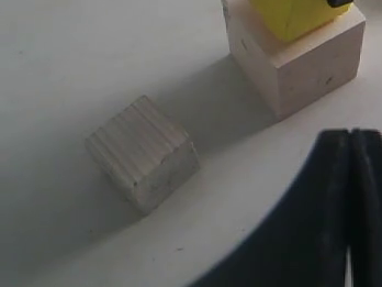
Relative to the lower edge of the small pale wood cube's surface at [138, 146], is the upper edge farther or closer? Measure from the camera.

farther

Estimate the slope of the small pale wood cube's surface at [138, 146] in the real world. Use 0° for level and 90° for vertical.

0 degrees

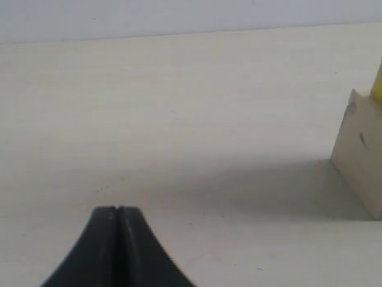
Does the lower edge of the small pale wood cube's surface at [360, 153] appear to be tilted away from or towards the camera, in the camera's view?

away

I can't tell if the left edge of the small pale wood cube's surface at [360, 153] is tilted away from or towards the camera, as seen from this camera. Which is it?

away

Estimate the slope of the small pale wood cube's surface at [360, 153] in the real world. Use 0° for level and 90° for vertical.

90 degrees

